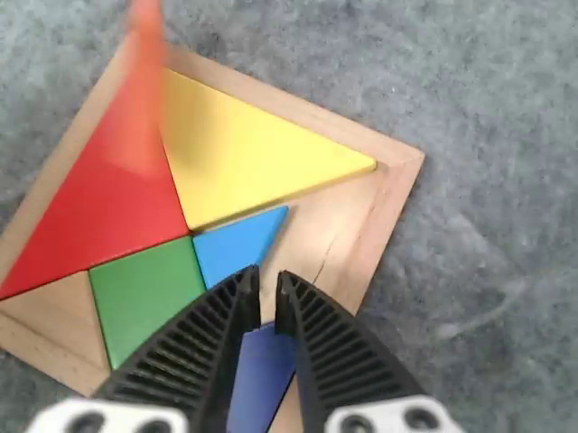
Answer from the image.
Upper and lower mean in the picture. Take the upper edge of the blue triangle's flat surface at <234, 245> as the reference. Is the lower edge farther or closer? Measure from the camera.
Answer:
closer
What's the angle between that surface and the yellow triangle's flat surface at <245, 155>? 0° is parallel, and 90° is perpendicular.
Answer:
2 deg
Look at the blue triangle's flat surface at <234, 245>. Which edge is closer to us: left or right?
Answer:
right
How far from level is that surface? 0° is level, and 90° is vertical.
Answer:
3 deg
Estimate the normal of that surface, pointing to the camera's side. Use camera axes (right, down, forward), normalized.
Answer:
x=-0.08, y=-0.25, z=-0.97
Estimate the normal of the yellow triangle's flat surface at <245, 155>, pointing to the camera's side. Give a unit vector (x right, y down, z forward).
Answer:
x=-0.08, y=-0.22, z=-0.97
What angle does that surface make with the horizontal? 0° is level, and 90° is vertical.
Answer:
1 deg
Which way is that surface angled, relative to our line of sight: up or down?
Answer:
up
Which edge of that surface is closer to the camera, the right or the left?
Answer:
right
